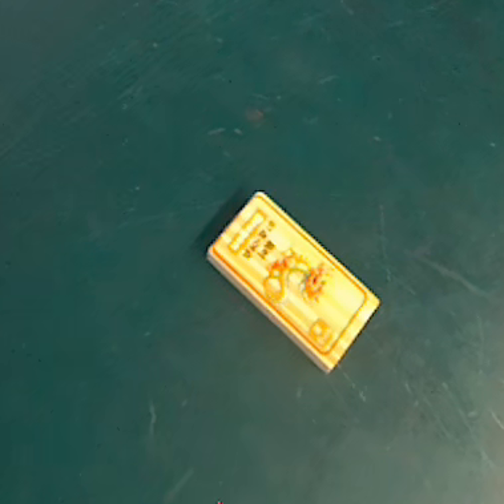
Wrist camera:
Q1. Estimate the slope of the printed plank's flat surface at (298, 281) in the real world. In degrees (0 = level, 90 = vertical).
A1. 0 degrees

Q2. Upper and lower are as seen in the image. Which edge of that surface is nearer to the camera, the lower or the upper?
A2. the lower edge

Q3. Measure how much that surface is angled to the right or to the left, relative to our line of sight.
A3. to the right by 6 degrees

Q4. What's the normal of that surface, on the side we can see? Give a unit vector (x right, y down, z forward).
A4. (0.06, -0.20, -0.98)

